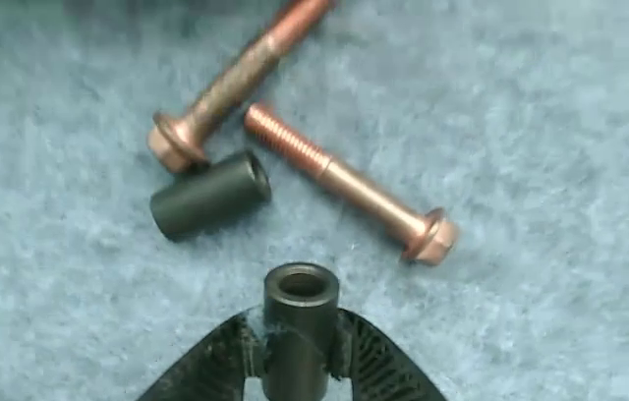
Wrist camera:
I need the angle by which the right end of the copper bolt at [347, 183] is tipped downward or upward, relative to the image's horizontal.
Downward by 35 degrees

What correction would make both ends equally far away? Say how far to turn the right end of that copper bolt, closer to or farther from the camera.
0 degrees

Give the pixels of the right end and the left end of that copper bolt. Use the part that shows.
[447, 253] and [246, 112]

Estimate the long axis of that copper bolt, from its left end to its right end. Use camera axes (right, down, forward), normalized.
(0.82, 0.57, -0.05)

